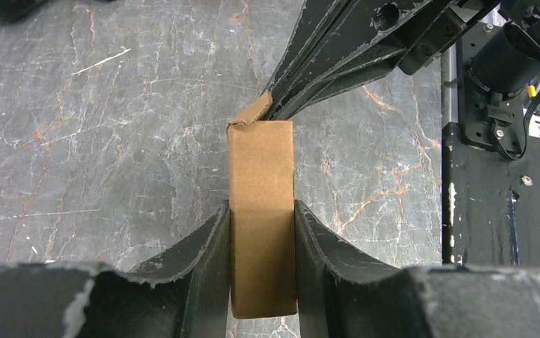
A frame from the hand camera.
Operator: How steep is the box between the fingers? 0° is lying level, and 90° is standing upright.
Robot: 19°
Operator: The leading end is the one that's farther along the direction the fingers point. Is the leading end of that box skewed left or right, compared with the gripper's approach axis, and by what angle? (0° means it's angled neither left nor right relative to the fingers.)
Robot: 1° left
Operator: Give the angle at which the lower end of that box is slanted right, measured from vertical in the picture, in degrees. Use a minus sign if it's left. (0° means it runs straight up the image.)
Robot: 1
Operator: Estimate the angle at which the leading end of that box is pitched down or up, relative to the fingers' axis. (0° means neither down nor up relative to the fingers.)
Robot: 34° up
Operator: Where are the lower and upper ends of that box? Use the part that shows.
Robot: [263, 318] and [258, 92]
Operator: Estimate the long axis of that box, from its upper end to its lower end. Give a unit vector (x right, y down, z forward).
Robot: (0.02, 0.99, -0.10)
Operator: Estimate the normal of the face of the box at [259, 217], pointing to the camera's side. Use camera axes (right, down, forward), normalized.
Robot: (0.11, -0.10, -0.99)
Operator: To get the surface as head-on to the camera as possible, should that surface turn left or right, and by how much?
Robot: Turn it 4° left
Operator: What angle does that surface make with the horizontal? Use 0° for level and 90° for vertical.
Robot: 19°
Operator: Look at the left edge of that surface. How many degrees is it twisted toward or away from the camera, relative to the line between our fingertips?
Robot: 6° toward the camera
